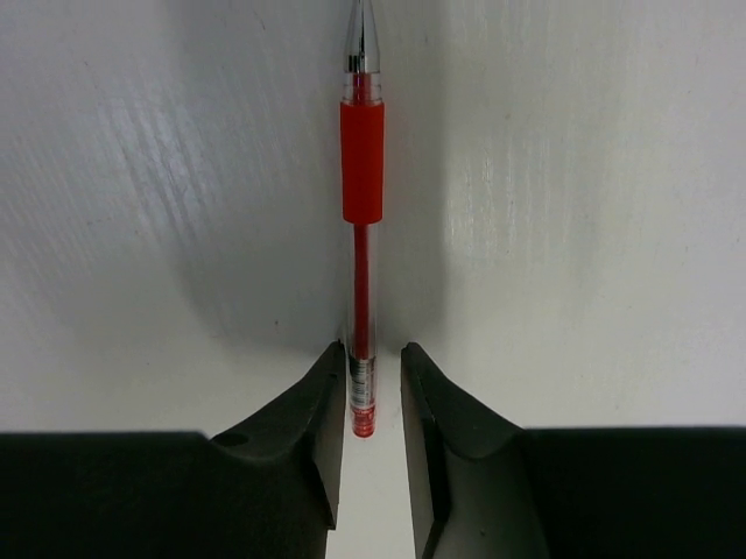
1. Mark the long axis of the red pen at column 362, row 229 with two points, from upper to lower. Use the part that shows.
column 364, row 0 and column 361, row 437
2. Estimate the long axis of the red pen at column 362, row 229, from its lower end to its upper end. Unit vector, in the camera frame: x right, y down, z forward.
(0.02, -0.85, -0.53)
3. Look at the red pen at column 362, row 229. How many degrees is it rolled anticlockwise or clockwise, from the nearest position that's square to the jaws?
2 deg clockwise
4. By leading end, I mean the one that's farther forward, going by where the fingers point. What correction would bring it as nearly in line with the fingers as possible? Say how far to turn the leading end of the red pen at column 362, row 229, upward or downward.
turn it 74 deg downward
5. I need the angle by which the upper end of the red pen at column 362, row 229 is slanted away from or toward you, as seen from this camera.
32 deg toward me
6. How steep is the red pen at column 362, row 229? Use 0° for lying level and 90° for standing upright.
1 deg
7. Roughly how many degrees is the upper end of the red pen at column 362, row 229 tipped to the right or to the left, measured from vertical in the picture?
0 deg
